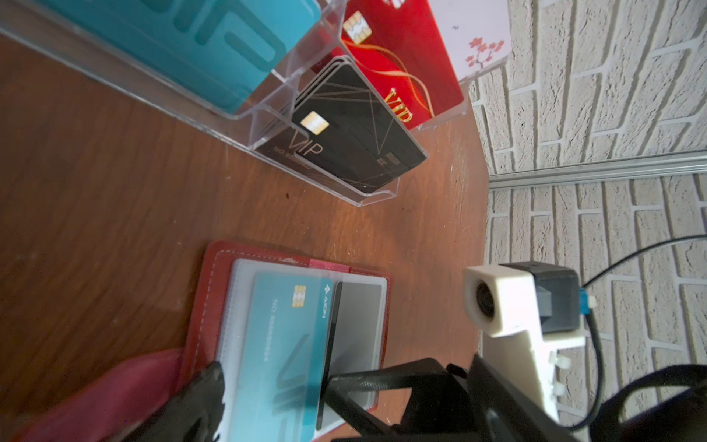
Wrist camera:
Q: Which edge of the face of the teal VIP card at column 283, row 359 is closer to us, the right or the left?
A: the left edge
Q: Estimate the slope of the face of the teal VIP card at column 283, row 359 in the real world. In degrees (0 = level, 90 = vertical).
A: 2°
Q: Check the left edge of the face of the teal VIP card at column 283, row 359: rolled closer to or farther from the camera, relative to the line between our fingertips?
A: closer to the camera
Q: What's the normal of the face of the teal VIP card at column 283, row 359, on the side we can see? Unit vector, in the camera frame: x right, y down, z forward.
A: (0.79, -0.01, -0.61)
